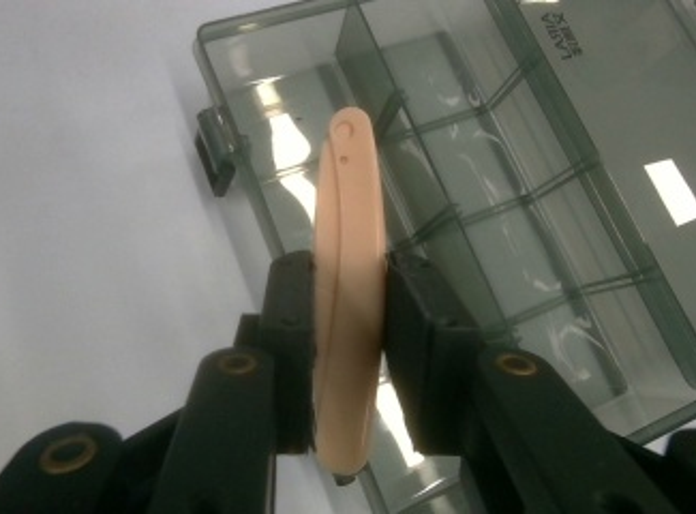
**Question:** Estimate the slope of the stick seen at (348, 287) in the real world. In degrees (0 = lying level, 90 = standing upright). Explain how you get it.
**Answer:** Ends: upper (350, 108); lower (345, 474)
Axis, lower to upper (right, down, forward): x=0.02, y=-1.00, z=-0.06
Up: x=0.18, y=-0.22, z=-0.96
Result: 16°

